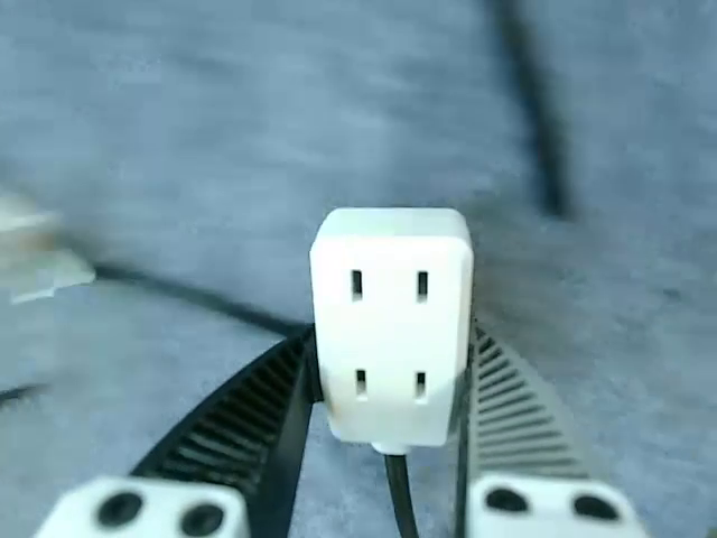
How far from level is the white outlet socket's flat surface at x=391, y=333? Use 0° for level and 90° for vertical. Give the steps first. Normal (right, down, forward): x=-0.17, y=0.41, z=-0.90
Up: x=-0.18, y=0.39, z=-0.90
Result: 1°.
